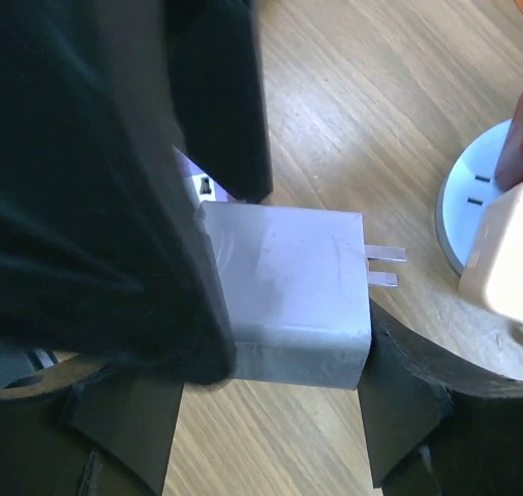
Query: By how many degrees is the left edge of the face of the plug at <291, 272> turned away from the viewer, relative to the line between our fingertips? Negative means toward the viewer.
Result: -4
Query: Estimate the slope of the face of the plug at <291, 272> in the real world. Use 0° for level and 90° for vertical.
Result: 43°
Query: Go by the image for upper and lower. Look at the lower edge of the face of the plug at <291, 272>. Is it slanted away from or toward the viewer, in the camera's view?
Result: Toward
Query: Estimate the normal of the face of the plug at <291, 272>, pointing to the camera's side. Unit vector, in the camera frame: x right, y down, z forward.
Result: (0.01, -0.70, -0.71)
